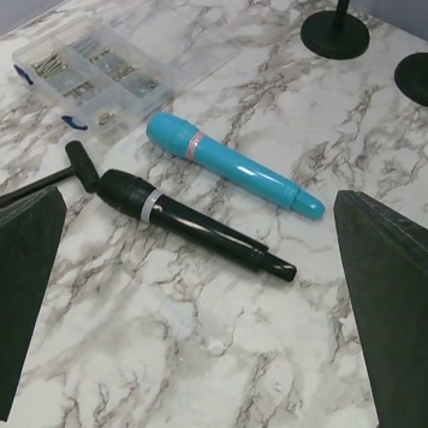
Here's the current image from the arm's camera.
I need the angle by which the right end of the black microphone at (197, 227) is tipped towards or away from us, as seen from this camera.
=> 11° towards.
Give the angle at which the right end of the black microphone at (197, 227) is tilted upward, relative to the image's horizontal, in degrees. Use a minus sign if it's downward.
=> -26
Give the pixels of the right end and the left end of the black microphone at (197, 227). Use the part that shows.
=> (295, 274) and (99, 180)
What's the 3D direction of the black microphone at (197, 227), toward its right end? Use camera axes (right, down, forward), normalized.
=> [0.90, 0.42, -0.16]
